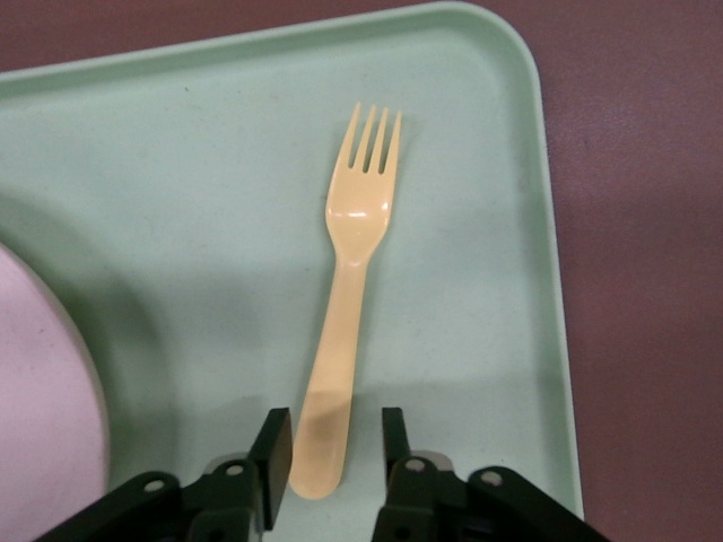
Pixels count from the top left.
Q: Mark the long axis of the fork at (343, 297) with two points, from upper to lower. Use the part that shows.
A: (375, 106) and (311, 498)
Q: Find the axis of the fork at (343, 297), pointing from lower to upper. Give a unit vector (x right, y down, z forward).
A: (0.16, -0.98, -0.08)
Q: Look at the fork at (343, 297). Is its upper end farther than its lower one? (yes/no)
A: no
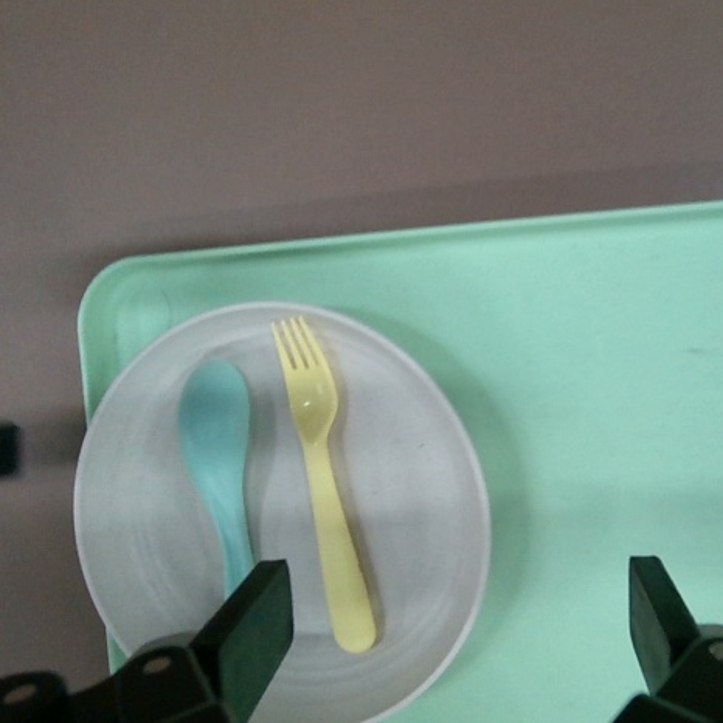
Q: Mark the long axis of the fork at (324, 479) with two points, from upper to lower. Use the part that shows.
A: (298, 316) and (353, 654)
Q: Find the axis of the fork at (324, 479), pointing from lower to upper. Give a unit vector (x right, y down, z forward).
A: (-0.15, -0.99, -0.03)
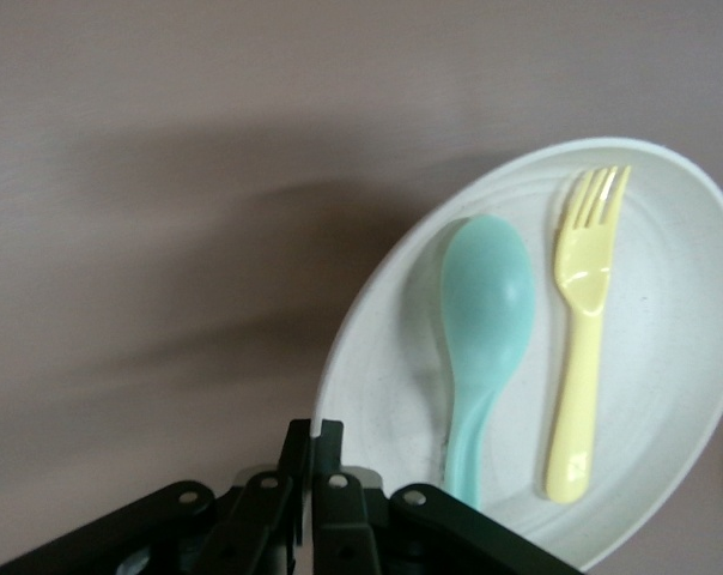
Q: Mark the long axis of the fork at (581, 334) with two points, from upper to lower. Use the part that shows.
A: (591, 167) and (570, 505)
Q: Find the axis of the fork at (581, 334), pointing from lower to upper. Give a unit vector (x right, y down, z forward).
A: (-0.09, -0.95, -0.30)
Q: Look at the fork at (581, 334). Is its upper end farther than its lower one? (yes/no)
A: no
